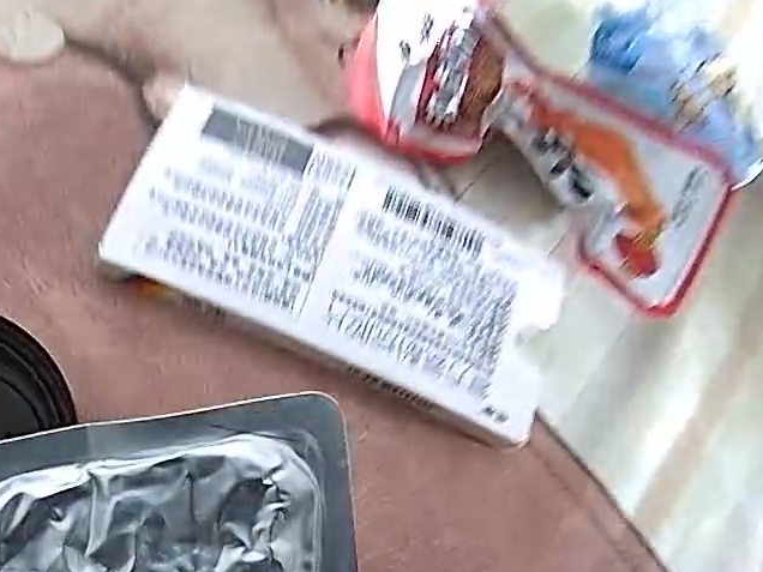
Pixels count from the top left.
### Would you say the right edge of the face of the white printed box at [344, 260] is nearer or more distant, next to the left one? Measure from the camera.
More distant.

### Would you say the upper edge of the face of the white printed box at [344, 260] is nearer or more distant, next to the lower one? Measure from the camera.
More distant.

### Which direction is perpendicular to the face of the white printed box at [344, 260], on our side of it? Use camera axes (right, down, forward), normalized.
x=0.35, y=-0.36, z=-0.86

